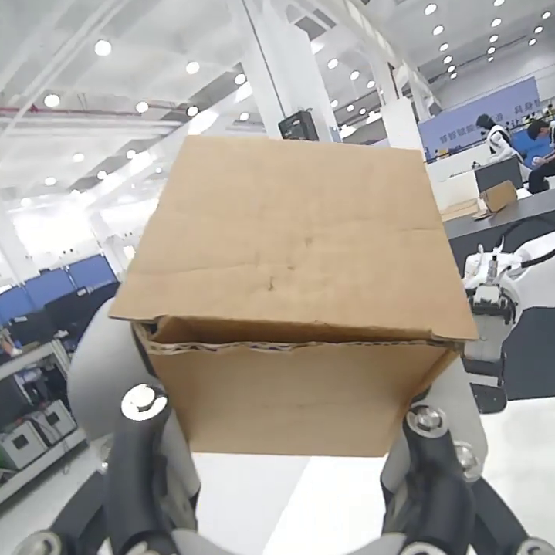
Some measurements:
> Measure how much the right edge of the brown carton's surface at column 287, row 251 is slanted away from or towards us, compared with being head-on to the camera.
away from us by 3°
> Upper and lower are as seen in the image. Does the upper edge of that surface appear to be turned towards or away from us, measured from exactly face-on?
away from us
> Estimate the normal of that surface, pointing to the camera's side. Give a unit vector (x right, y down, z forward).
x=0.01, y=-0.67, z=-0.74
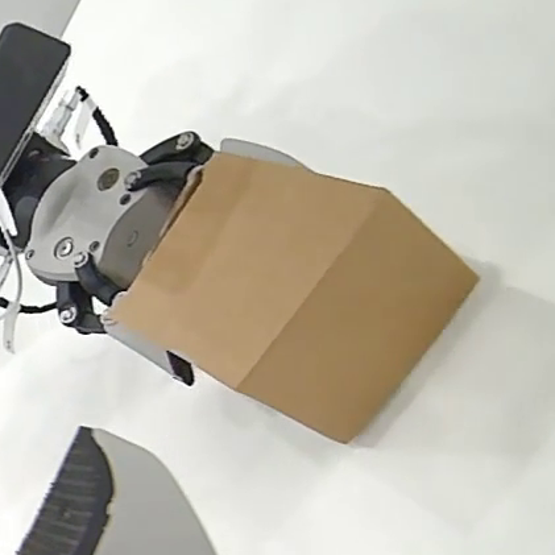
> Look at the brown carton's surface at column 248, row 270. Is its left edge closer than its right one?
no
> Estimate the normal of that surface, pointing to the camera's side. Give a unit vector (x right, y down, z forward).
x=-0.48, y=-0.40, z=-0.78
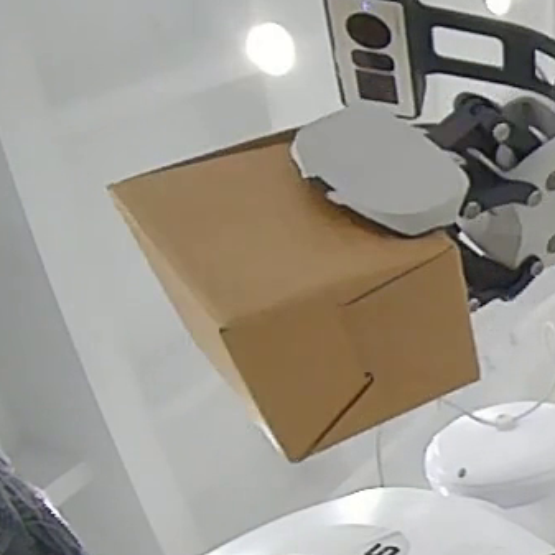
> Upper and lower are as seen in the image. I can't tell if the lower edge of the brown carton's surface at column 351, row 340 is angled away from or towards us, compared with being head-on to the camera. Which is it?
away from us
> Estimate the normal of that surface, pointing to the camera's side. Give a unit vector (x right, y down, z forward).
x=0.39, y=0.60, z=-0.70
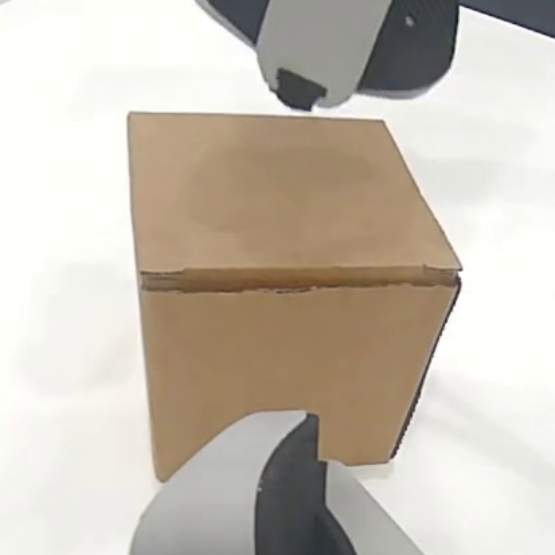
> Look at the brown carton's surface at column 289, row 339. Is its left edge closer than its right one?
yes
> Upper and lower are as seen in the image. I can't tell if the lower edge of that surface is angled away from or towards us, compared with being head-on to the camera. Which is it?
away from us
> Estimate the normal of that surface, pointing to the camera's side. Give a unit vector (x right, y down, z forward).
x=0.18, y=0.56, z=-0.81
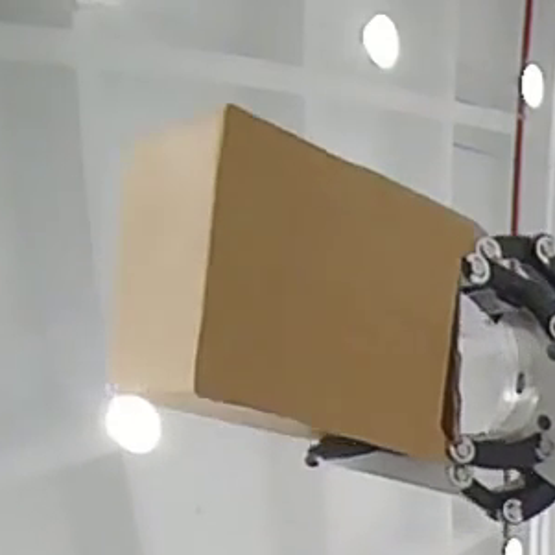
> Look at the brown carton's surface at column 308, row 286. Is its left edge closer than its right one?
yes
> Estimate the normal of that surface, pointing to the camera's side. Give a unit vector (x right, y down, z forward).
x=0.45, y=-0.07, z=-0.89
